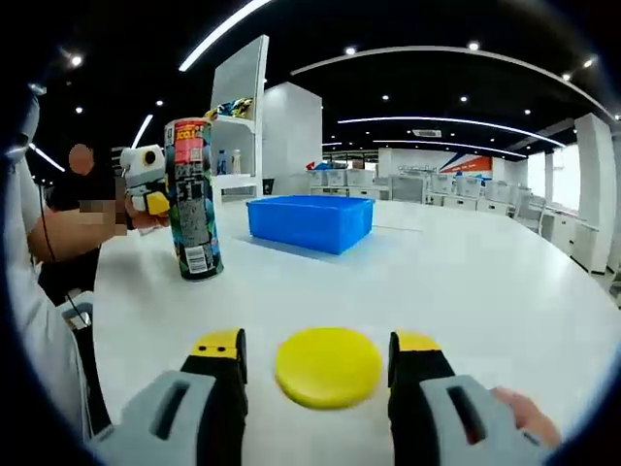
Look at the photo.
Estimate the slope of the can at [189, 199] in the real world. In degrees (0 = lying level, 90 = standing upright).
90°
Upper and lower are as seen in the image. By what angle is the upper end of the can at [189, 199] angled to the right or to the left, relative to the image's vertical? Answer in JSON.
{"direction": "left", "degrees": 6}
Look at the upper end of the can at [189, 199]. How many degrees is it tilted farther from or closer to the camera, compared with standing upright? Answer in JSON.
{"direction": "none", "degrees": 0}
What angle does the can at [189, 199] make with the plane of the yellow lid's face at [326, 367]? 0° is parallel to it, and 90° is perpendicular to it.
87°
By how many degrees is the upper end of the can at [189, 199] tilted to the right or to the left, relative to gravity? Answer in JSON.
{"direction": "none", "degrees": 0}
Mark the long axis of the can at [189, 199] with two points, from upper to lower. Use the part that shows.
[188, 118] and [204, 279]
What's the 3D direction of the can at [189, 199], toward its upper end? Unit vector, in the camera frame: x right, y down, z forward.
x=-0.04, y=-0.96, z=-0.27
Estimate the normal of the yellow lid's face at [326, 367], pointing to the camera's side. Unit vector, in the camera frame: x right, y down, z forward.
x=-0.01, y=-0.95, z=-0.31
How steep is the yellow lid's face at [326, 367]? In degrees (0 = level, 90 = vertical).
2°
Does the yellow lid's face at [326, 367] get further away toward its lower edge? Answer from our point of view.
No
